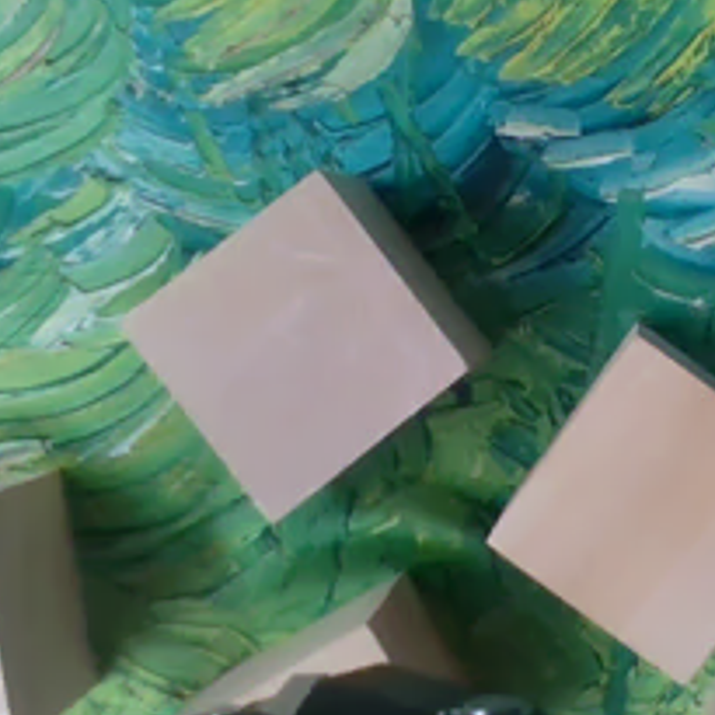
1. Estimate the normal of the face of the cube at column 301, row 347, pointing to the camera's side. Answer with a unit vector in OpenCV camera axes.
(-0.19, 0.08, -0.98)
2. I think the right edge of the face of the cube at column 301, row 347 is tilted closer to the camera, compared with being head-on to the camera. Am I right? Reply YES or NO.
YES
